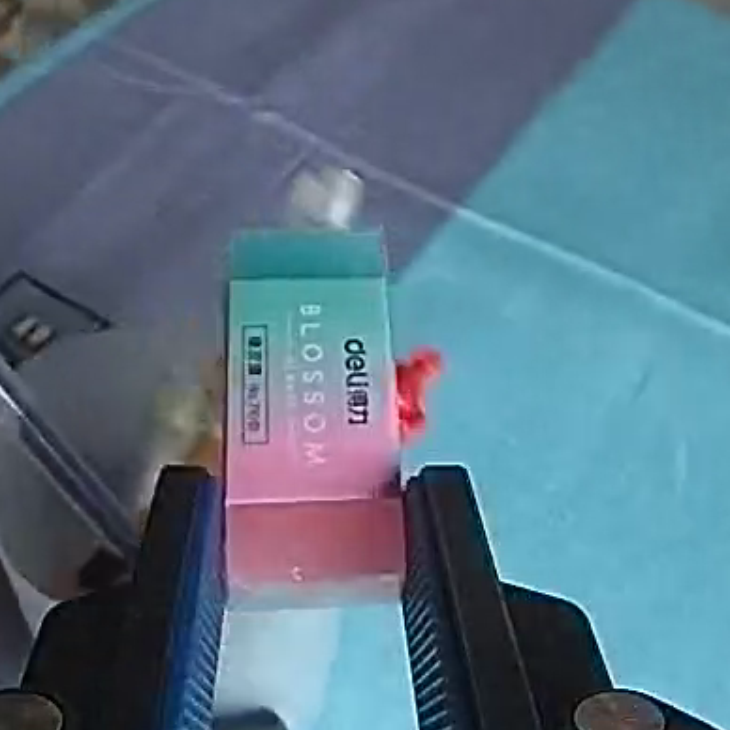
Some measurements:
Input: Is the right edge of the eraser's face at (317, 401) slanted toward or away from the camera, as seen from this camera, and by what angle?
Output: 3° toward the camera.
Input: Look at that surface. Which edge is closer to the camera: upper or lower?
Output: The lower edge.
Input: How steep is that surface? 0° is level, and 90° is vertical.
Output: 9°.
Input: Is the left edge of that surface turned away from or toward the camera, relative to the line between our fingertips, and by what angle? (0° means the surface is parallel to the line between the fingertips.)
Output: 3° away from the camera.
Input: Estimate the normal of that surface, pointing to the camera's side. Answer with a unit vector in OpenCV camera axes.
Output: [-0.01, -0.51, -0.86]
